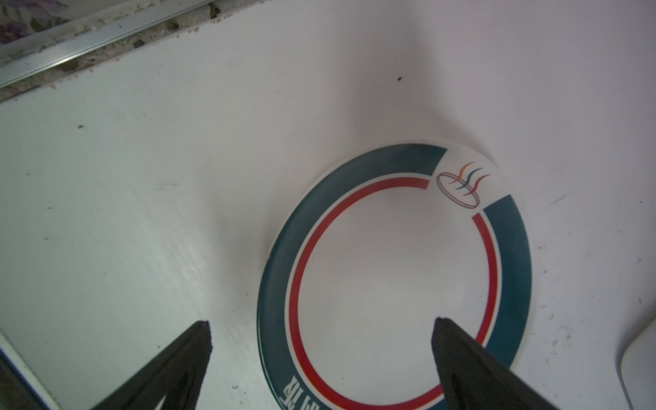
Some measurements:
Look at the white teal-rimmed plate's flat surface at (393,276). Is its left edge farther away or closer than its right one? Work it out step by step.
Normal (right, down, forward): x=0.23, y=0.09, z=-0.97
Result: Closer.
